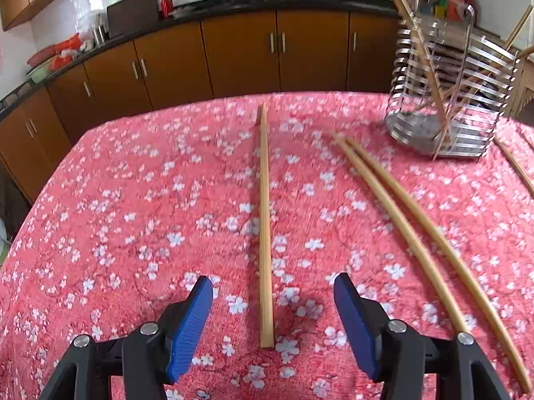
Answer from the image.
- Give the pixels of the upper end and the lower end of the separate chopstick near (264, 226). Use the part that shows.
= (263, 103) and (267, 347)
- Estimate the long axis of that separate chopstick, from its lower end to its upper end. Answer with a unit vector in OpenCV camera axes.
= (-0.01, -0.71, 0.70)
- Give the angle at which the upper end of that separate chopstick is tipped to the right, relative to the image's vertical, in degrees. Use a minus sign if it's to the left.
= -1
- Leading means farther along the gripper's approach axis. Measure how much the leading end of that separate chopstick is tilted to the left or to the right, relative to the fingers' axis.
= Left by 2 degrees
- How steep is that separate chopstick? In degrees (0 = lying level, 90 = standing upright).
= 1 degree
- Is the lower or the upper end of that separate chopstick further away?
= Upper
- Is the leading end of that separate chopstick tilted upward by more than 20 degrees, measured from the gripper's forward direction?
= Yep
